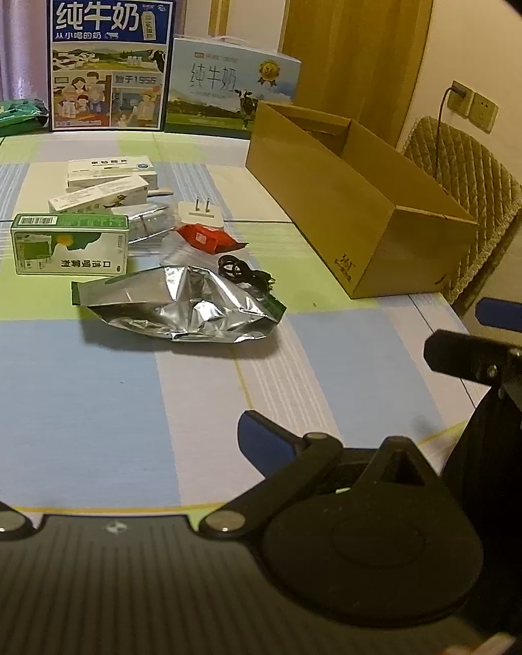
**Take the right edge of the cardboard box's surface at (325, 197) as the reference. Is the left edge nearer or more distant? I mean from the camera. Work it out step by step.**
Normal (right, down, forward): [-0.88, 0.12, -0.46]
Result: More distant.

